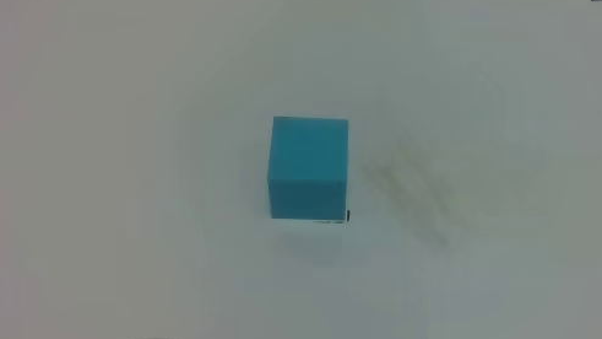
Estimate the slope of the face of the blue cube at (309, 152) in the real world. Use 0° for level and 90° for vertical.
0°
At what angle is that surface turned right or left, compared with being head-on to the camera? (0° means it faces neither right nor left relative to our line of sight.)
left by 3°
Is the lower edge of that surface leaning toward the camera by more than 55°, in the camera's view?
no
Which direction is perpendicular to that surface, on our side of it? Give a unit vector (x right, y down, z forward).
[-0.05, -0.57, -0.82]
